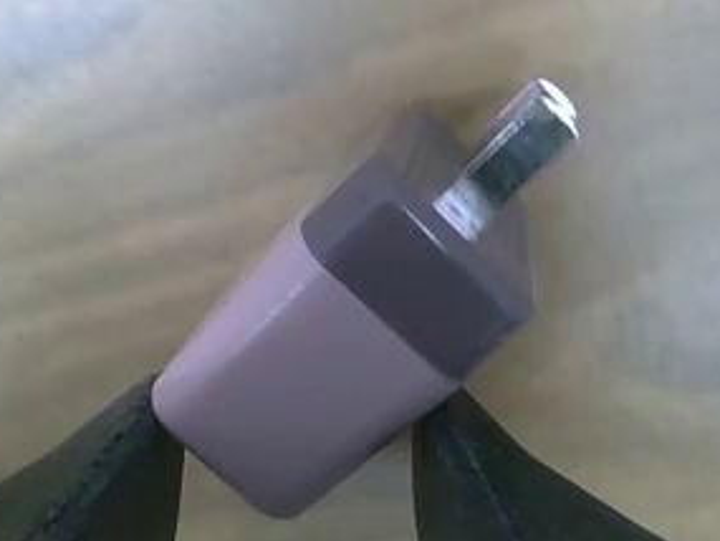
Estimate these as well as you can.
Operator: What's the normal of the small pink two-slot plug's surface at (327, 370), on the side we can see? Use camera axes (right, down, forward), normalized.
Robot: x=-0.08, y=0.36, z=-0.93
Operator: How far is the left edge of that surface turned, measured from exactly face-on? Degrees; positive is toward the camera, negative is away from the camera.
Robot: -7
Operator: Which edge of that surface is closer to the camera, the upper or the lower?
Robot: upper
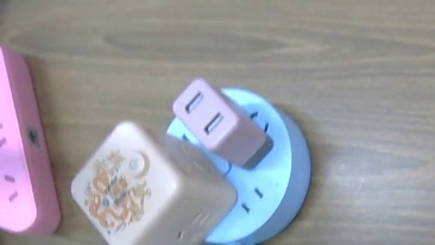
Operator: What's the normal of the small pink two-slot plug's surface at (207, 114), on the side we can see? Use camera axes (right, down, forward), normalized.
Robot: x=-0.48, y=-0.36, z=-0.80
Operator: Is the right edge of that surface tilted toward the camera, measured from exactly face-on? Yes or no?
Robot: yes
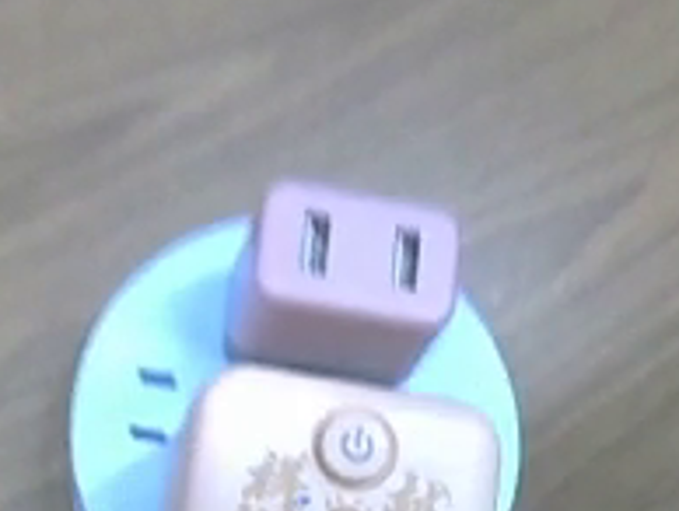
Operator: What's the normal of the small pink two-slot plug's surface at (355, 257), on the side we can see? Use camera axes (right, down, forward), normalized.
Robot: x=0.20, y=-0.42, z=-0.88
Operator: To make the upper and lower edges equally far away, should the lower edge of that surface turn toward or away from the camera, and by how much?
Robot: turn it away from the camera by 26°
